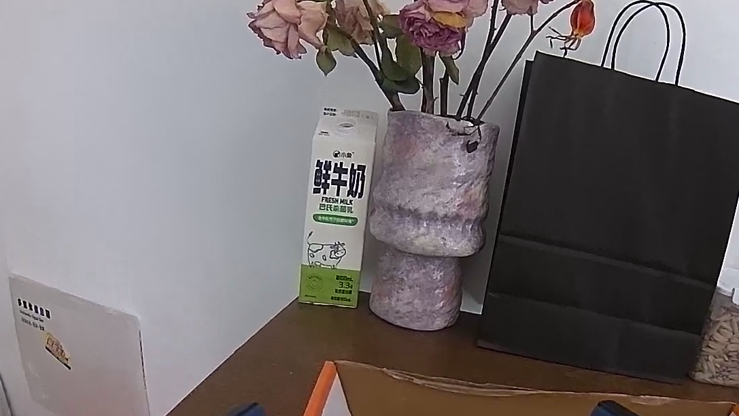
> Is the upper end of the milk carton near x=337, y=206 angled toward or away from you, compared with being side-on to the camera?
toward me
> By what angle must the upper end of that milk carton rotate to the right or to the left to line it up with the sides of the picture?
turn it 5° to the left
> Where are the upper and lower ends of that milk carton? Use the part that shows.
x=347, y=108 and x=330, y=305
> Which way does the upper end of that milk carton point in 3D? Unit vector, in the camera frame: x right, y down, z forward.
(0.10, -0.98, -0.16)
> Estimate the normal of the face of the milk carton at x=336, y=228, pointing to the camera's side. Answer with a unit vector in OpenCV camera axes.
(-0.03, 0.17, -0.98)
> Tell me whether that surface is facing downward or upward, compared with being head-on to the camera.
downward
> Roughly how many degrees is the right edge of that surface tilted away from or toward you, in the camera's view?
6° toward me
